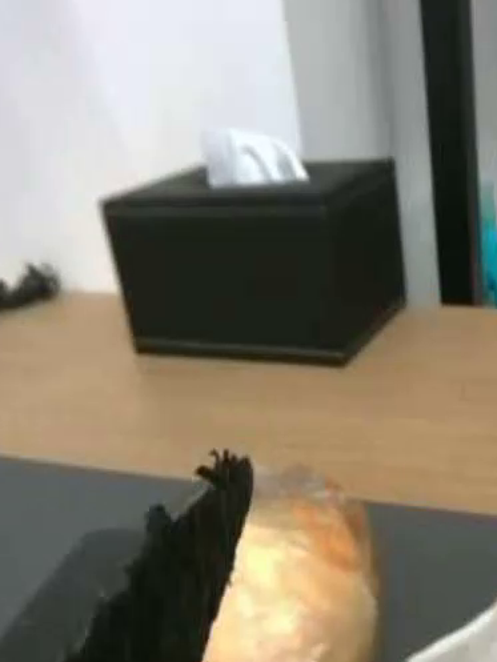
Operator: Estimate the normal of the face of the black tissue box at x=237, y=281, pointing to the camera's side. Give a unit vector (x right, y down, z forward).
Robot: x=-0.54, y=0.35, z=-0.77
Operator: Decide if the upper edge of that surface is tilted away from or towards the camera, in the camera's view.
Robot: Towards
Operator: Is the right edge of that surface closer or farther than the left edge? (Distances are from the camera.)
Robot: Closer
